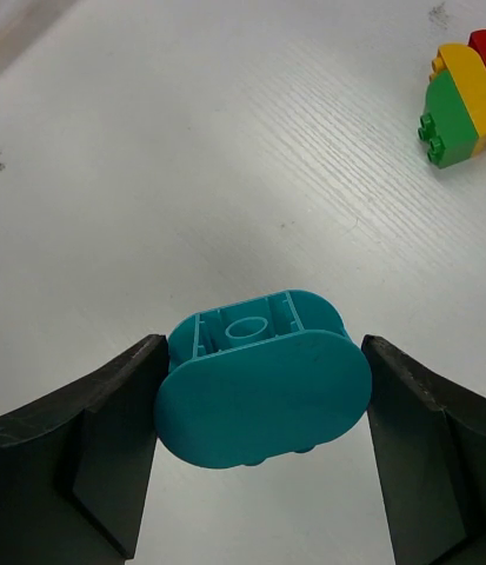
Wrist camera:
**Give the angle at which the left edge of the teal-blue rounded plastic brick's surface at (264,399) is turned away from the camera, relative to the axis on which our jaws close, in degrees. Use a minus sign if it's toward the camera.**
-7

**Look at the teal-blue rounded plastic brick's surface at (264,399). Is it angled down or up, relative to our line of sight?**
Down

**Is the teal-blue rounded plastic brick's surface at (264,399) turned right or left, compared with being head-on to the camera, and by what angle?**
7 degrees right

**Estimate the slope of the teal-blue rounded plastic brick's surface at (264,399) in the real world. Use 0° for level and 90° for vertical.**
32 degrees

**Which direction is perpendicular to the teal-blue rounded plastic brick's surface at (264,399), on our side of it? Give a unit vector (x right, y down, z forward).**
[0.06, 0.30, -0.95]

